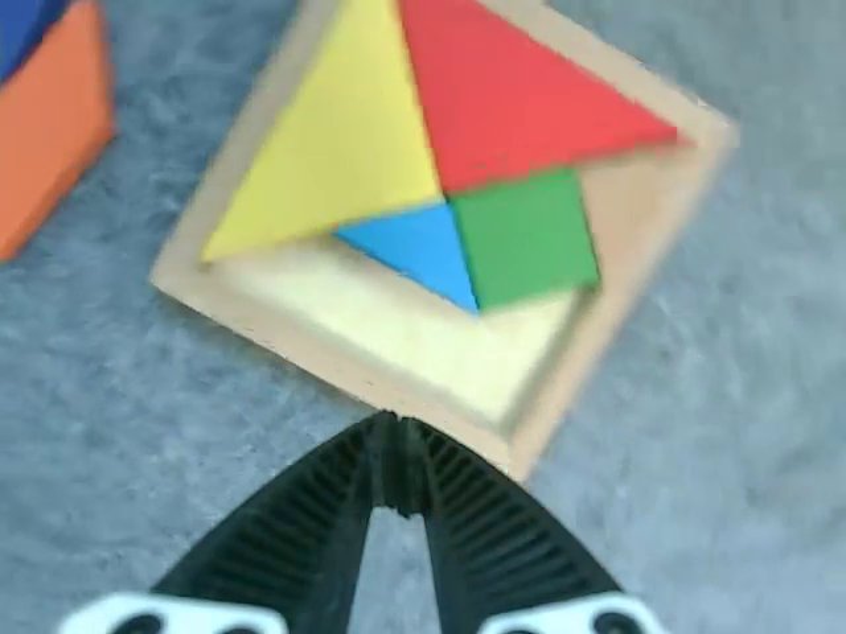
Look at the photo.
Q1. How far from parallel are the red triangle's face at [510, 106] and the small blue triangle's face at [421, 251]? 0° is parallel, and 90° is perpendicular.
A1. 2 deg

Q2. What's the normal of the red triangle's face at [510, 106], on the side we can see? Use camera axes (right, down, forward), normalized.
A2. x=0.04, y=0.04, z=-1.00

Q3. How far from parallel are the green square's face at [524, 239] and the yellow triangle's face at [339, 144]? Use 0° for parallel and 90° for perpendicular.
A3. 2 deg

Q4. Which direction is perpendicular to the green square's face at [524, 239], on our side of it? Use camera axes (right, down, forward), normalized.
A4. x=0.03, y=0.06, z=-1.00

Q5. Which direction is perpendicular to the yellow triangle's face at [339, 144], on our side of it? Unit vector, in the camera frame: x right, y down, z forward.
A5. x=0.01, y=0.05, z=-1.00

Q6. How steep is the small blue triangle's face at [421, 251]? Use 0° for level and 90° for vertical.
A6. 1 deg

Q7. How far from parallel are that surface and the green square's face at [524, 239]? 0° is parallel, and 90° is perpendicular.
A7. 2 deg

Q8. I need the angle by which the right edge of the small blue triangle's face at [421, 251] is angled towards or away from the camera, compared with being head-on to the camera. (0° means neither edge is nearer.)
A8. 0 deg

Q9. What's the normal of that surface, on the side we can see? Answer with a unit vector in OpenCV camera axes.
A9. x=0.01, y=0.05, z=-1.00

